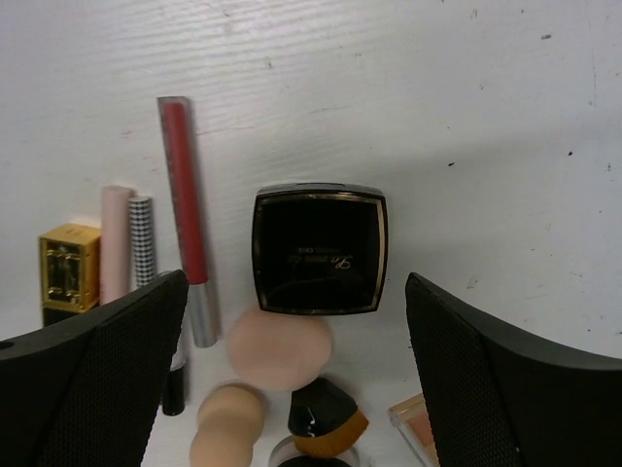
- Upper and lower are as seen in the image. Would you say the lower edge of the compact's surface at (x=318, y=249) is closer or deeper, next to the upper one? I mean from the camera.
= Deeper.
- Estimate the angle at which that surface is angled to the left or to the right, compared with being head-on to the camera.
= 0°.
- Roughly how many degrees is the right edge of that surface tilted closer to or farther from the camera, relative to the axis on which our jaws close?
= 1° closer.
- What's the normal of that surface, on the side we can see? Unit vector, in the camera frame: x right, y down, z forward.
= [-0.02, 0.29, -0.96]
